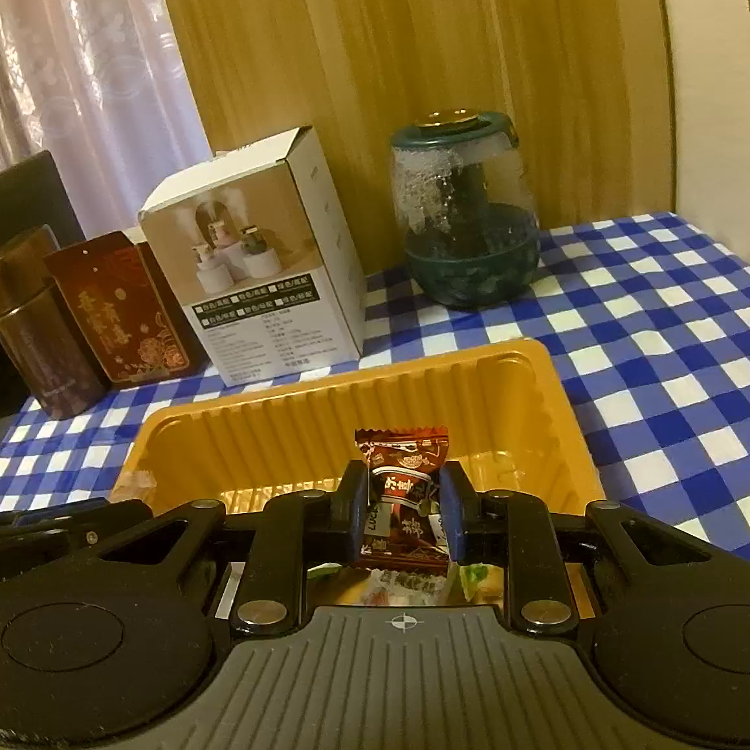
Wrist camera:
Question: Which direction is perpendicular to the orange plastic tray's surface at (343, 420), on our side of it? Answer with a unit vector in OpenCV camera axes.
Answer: x=-0.10, y=0.41, z=-0.91

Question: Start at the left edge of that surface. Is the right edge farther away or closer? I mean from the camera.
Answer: closer

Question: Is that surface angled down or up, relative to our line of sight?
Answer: down

